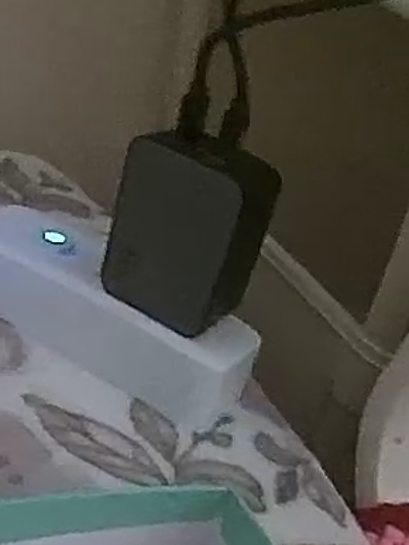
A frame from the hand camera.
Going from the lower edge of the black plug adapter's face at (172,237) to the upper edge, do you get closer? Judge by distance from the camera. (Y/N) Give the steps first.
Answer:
Normal (right, down, forward): [-0.36, 0.29, -0.89]
Result: Y
